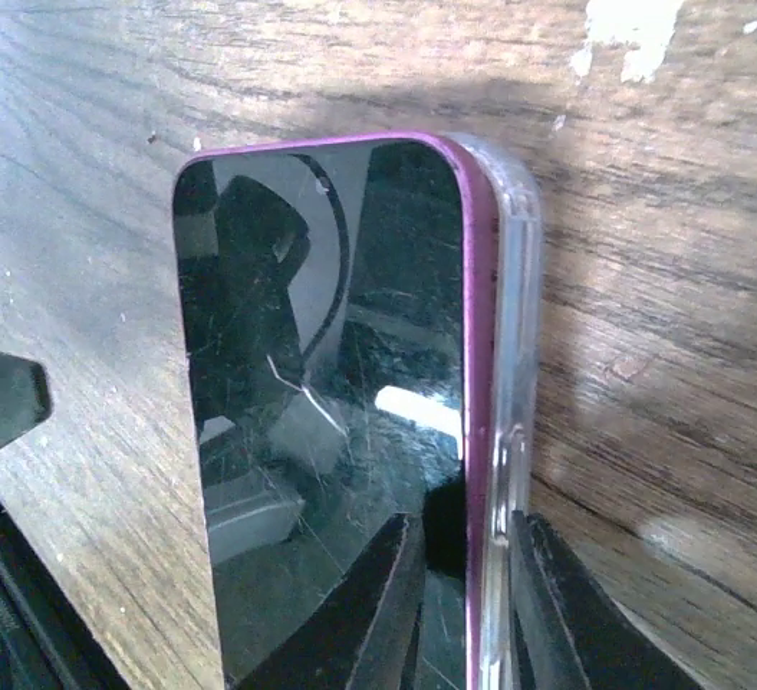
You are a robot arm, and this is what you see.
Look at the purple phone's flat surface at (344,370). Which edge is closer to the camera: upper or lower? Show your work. Normal (right, down, forward): (-0.66, 0.16, -0.74)
Result: upper
